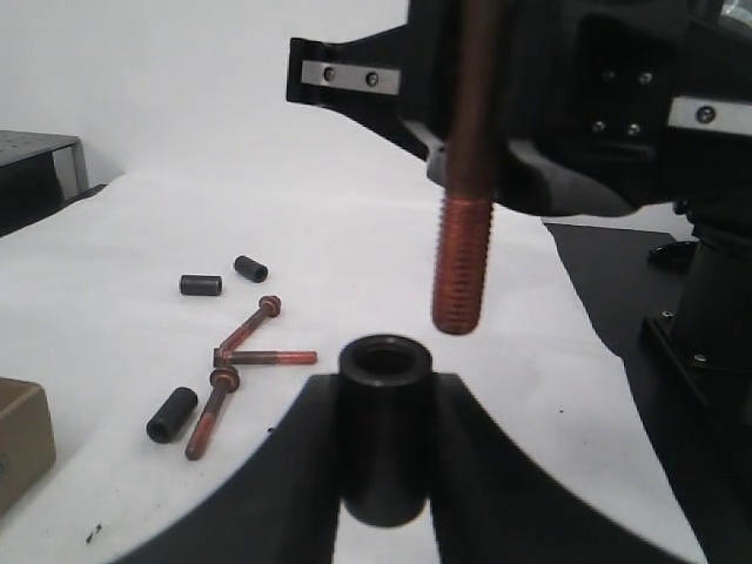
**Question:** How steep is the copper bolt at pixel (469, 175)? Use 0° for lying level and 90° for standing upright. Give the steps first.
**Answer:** Ends: upper (484, 0); lower (456, 334)
Axis, lower to upper (right, down, forward): [0.00, -0.87, -0.49]
Up: [0.05, -0.90, -0.43]
Result: 85 deg

